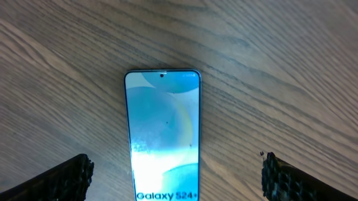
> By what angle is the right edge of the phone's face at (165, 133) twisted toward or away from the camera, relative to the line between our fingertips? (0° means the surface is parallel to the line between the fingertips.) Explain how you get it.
Normal (right, down, forward): x=0.01, y=0.25, z=-0.97
Line between the fingertips: x=1.00, y=0.01, z=0.00
Result: Away by 1°
